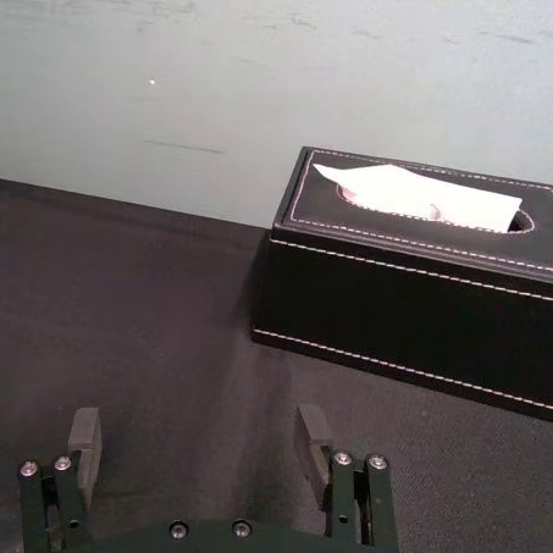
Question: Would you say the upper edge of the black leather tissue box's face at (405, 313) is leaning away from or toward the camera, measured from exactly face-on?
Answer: toward

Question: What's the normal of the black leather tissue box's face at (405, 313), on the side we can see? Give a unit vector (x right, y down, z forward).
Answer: (-0.18, 0.57, -0.80)

